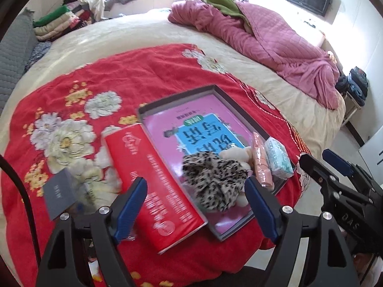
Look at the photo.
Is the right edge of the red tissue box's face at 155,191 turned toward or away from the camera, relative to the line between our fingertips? Away from the camera.
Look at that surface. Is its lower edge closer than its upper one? Yes.
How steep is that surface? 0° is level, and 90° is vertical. 5°.
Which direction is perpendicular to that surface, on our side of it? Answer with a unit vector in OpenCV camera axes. (0.19, -0.56, -0.81)
